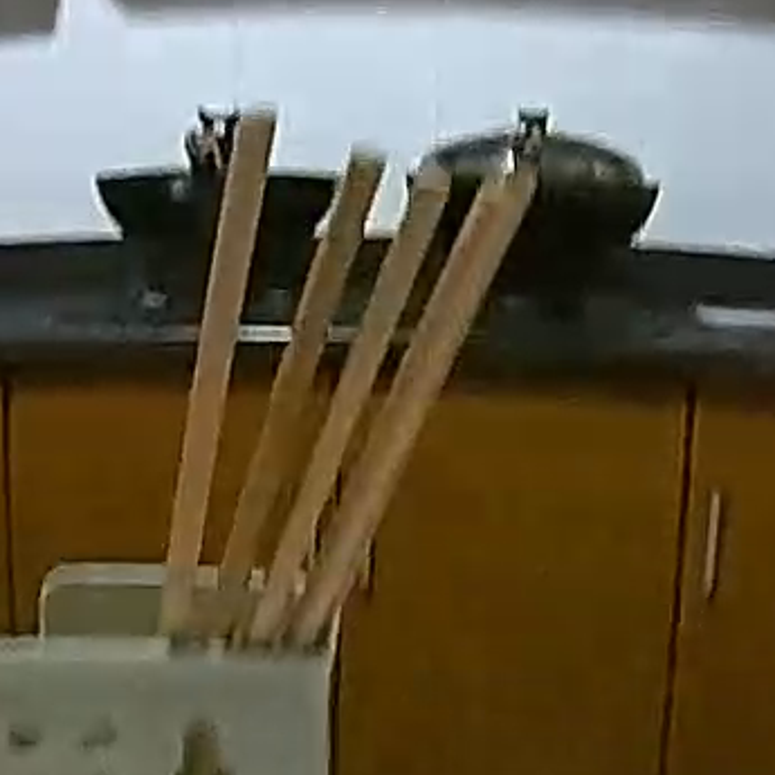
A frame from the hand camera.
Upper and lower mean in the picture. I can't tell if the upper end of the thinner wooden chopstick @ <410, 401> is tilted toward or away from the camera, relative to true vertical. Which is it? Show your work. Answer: Ends: upper <521, 160>; lower <303, 644>
Axis, lower to upper (right, down, forward): (0.35, -0.82, -0.45)
Up: (0.03, -0.99, -0.10)
Result: Toward
